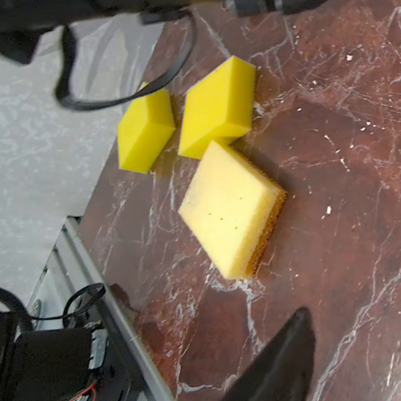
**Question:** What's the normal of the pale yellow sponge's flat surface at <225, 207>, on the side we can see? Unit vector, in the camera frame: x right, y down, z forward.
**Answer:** (-0.88, -0.20, -0.43)

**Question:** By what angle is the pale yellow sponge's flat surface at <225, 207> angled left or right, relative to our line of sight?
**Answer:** left by 61 degrees

